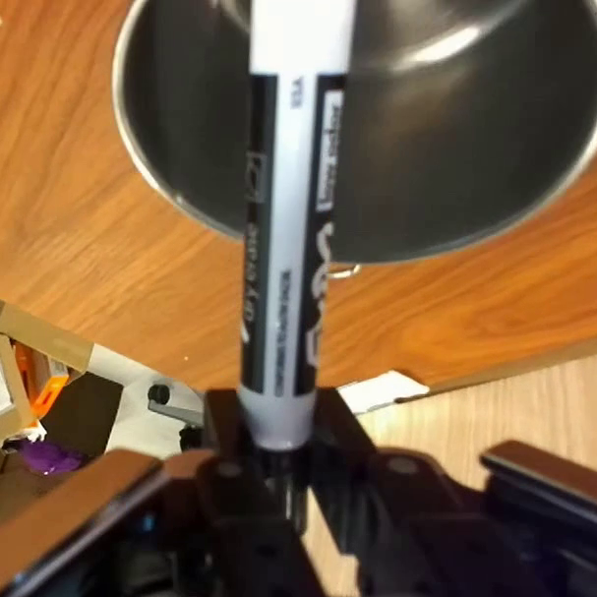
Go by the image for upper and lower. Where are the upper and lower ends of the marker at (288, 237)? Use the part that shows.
(306, 0) and (272, 450)
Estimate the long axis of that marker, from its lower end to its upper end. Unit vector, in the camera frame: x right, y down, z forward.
(0.07, -0.92, -0.39)
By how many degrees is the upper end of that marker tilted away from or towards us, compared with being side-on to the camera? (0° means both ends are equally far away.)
Towards by 20°.
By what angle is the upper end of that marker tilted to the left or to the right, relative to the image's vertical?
Right by 4°.
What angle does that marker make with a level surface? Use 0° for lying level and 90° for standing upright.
35°.
